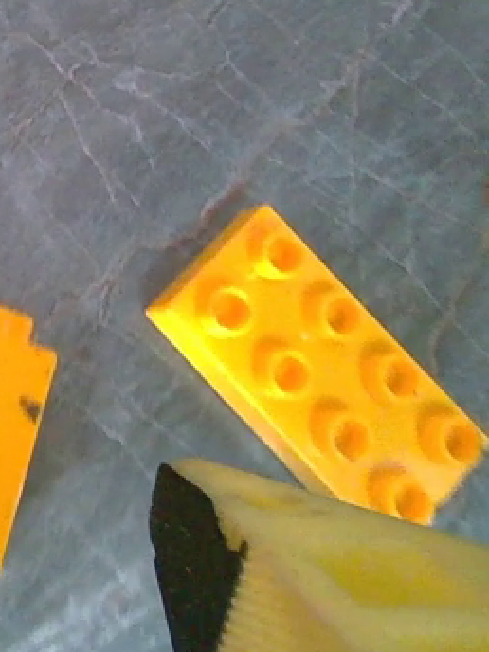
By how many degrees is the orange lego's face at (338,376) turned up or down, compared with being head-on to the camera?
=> 0 degrees.
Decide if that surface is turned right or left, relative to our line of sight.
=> Right.
